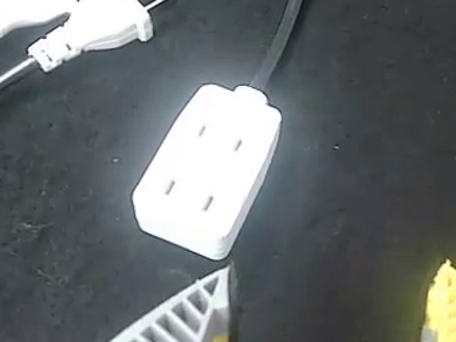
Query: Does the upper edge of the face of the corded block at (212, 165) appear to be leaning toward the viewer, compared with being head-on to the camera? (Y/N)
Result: N
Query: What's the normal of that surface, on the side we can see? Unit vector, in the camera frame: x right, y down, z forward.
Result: (0.01, -0.48, -0.88)
